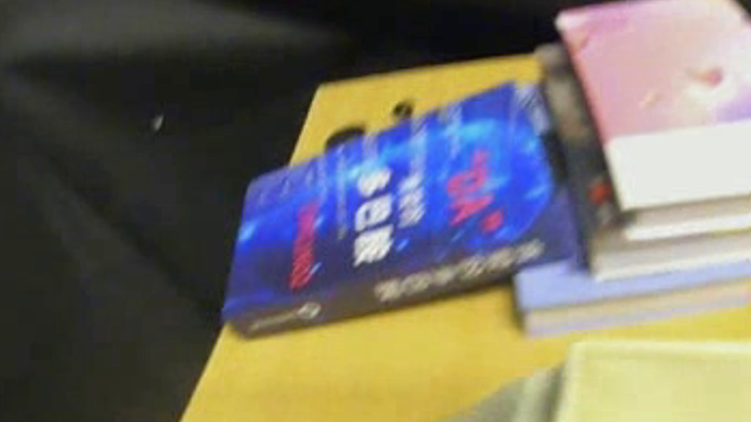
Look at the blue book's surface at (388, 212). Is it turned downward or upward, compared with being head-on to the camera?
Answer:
Upward
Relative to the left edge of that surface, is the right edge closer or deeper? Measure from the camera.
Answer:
Closer
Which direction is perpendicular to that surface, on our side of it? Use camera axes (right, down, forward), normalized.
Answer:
[-0.49, -0.63, -0.61]
